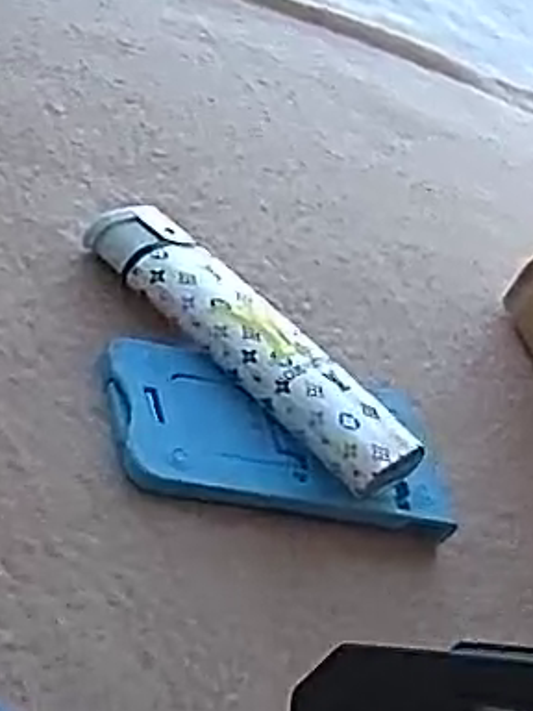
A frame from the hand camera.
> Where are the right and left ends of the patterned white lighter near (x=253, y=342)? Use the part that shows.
(x=397, y=485) and (x=102, y=207)
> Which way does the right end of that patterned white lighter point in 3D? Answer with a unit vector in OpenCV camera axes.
(0.68, 0.65, -0.33)
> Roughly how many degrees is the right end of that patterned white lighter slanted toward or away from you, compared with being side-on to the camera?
toward me by 20 deg
